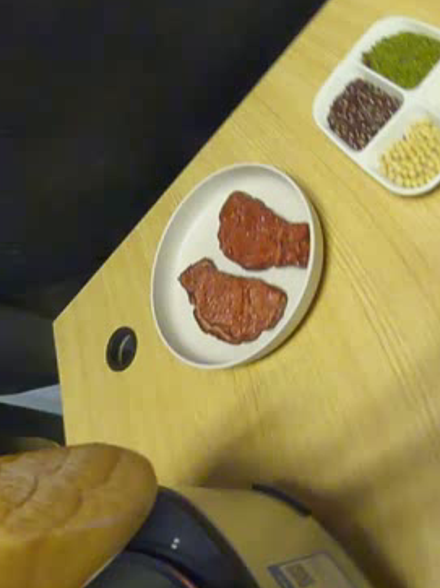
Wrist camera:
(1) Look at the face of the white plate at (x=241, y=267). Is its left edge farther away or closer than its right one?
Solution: farther away
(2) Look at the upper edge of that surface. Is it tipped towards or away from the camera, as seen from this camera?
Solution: away
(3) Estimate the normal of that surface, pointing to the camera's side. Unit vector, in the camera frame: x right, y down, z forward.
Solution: [-0.72, -0.25, -0.65]
